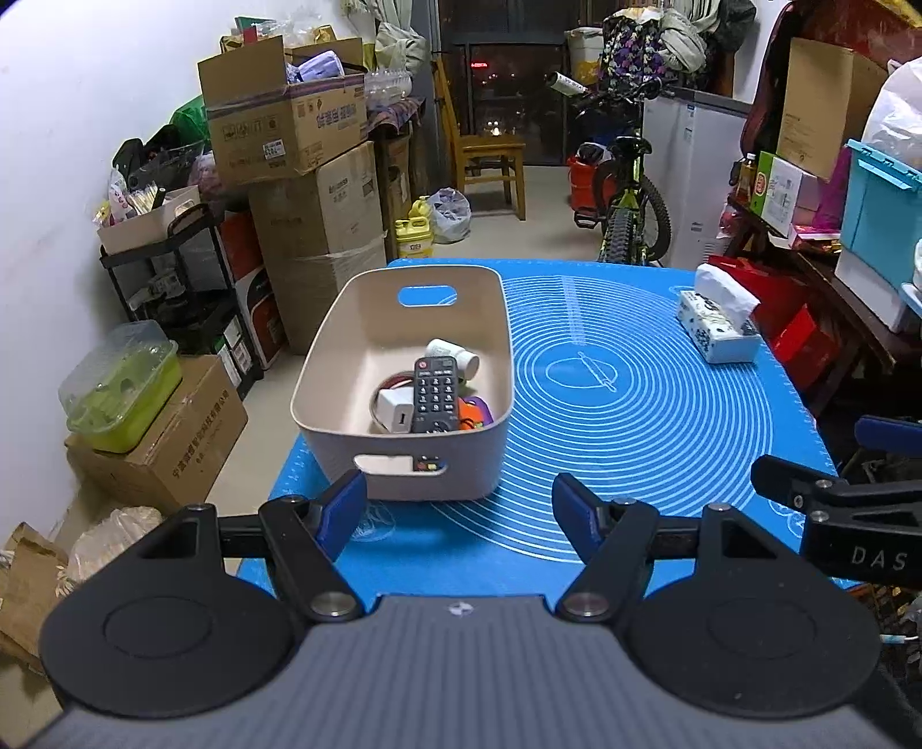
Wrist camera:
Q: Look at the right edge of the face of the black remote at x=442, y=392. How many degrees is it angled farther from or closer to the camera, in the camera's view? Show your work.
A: Normal (right, down, forward): x=-0.05, y=-0.59, z=-0.81
Result: Closer to the camera by 6 degrees.
